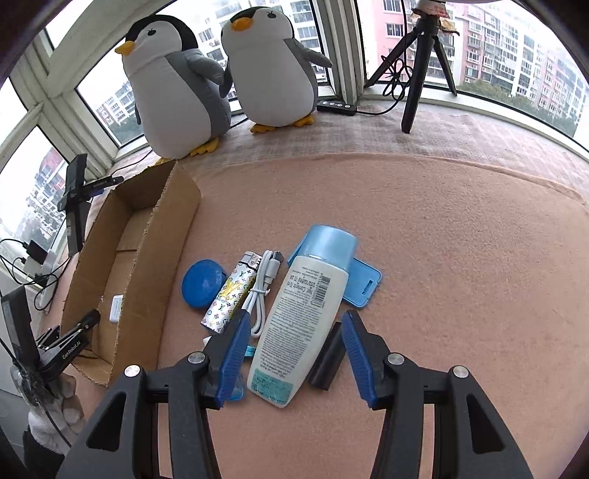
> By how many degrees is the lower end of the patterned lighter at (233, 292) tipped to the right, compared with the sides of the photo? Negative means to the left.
-31
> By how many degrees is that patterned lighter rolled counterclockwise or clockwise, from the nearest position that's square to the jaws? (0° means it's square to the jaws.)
34° CW
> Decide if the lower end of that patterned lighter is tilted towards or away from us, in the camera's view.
towards
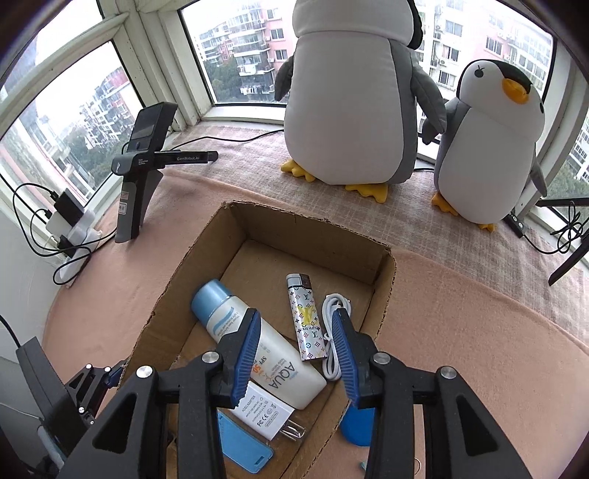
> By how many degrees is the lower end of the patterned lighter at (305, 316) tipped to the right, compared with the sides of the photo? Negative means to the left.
12
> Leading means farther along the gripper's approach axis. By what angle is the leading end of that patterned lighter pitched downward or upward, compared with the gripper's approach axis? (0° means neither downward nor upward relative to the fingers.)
40° up
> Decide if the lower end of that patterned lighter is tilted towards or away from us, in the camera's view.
towards
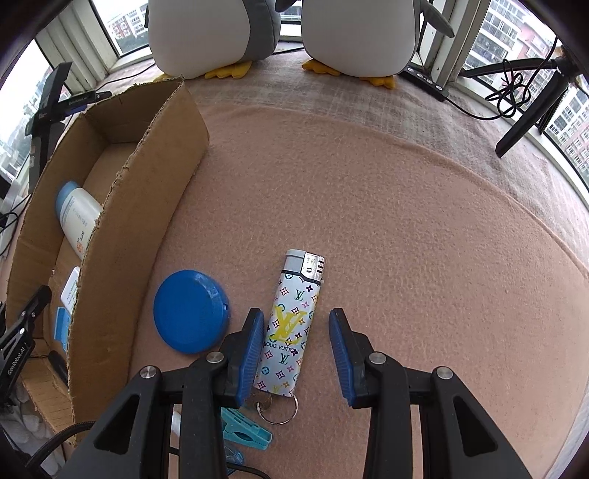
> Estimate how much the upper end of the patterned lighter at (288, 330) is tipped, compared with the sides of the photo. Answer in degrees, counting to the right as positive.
14
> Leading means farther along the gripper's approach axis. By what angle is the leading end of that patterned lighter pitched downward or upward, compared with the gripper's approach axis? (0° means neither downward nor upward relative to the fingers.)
63° up
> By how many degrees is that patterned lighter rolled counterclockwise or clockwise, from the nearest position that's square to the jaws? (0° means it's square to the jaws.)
16° CW
